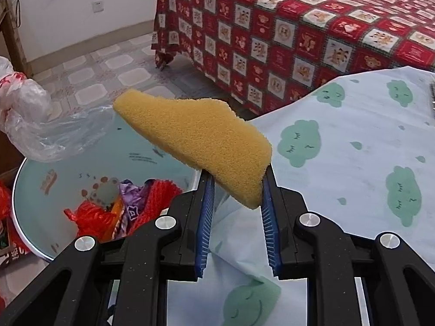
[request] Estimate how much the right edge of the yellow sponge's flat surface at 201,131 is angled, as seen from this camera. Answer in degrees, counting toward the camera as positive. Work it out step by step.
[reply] Normal (right, down, forward): x=-0.10, y=-0.33, z=-0.94
Result: 9
